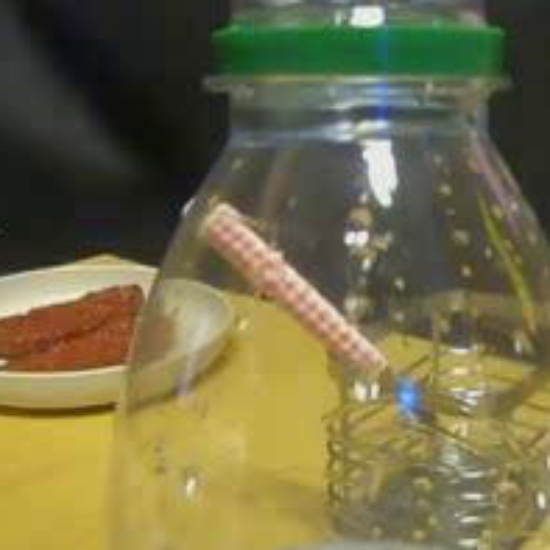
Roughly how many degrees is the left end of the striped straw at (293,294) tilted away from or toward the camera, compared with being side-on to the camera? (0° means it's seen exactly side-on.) away by 11°
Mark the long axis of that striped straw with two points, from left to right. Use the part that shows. (207,212) and (380,375)
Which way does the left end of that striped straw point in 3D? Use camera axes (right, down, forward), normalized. [-0.66, -0.72, 0.22]
